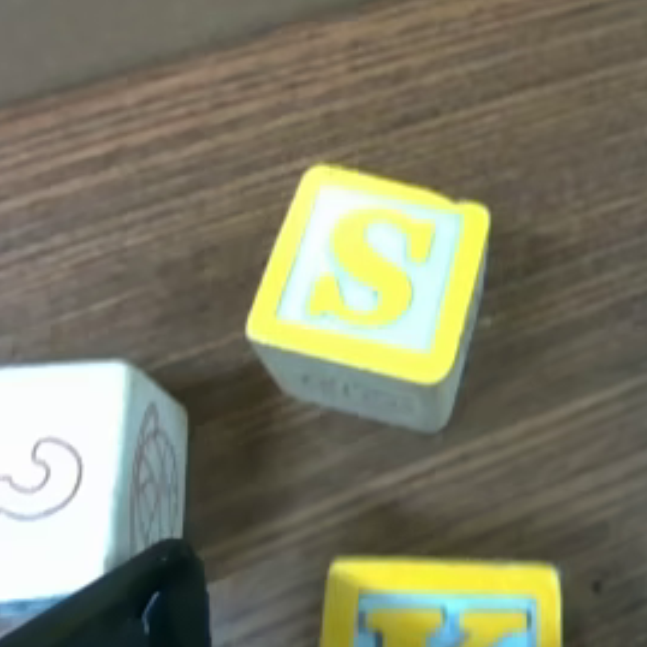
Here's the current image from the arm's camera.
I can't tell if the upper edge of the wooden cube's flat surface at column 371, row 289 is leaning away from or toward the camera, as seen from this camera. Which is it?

away from the camera

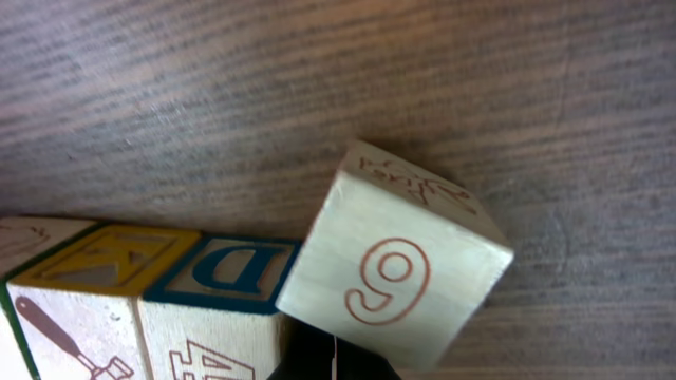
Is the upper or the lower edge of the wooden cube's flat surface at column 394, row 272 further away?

the lower edge

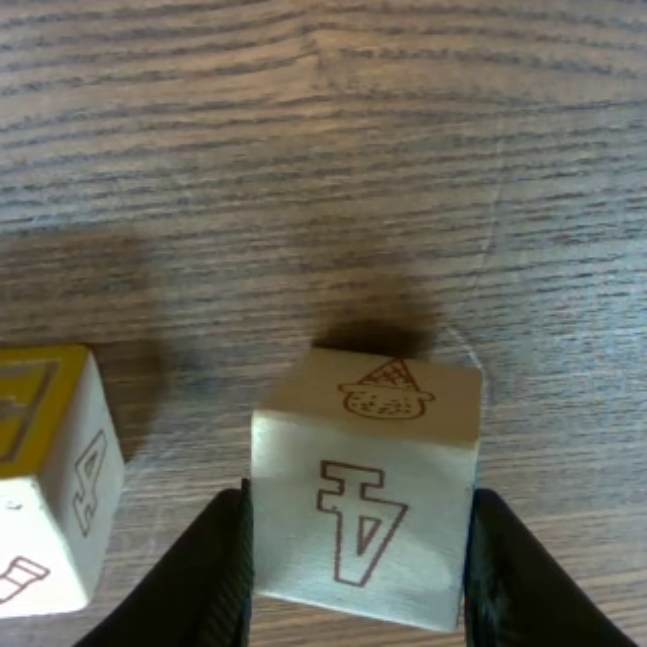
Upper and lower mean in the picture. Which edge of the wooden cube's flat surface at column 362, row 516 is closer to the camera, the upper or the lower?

the upper edge

